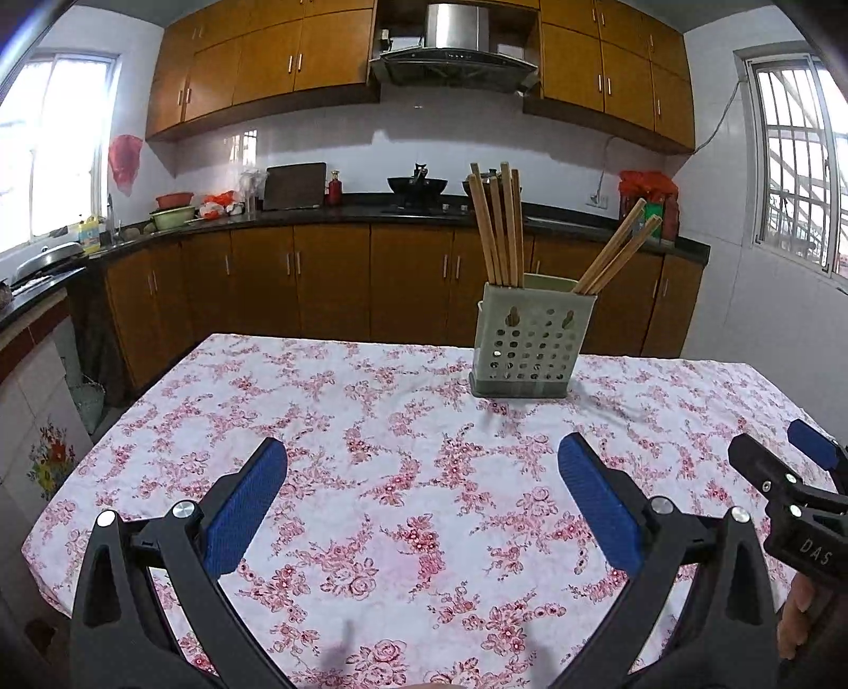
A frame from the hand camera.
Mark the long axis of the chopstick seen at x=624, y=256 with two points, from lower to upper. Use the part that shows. x=587, y=296 and x=659, y=216
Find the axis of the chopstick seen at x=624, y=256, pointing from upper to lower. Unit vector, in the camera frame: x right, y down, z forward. [-0.37, 0.57, 0.73]
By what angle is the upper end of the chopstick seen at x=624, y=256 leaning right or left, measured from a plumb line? right by 30°
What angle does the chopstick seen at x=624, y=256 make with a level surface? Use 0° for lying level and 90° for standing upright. 58°
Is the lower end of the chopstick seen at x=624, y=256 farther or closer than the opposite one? farther
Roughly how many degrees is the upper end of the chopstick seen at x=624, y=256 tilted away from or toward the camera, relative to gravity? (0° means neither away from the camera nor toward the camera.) toward the camera by 10°
